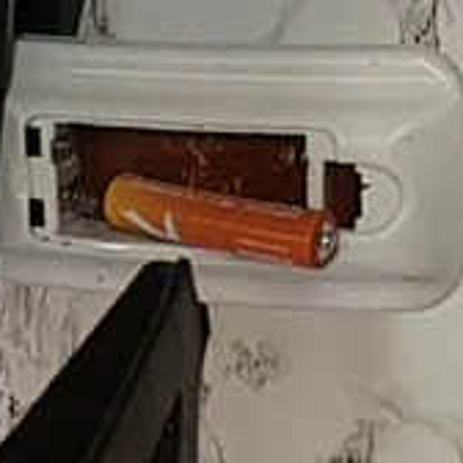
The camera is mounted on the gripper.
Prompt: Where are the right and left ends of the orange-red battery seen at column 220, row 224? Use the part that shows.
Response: column 335, row 246 and column 105, row 198

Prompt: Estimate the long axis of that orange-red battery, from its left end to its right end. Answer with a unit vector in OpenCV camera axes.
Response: (0.90, 0.18, -0.38)

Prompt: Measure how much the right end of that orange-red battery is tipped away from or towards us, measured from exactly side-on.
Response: 24° towards

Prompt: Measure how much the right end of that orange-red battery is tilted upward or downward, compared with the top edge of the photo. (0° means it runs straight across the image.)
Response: 12° down

